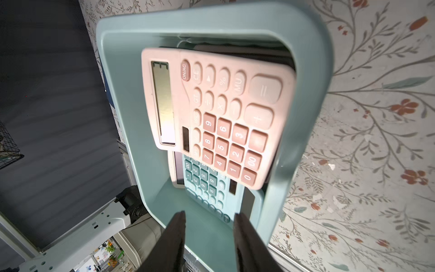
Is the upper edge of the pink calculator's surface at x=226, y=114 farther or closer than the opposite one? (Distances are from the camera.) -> Closer.
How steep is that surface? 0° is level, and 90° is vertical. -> 2°.
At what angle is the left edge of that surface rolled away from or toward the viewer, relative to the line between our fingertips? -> Away by 34°.
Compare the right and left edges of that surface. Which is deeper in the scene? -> Left.
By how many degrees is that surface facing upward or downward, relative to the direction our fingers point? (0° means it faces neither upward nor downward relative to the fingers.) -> Down by 6°.
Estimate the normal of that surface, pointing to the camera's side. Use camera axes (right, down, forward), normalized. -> (-0.53, 0.46, -0.71)
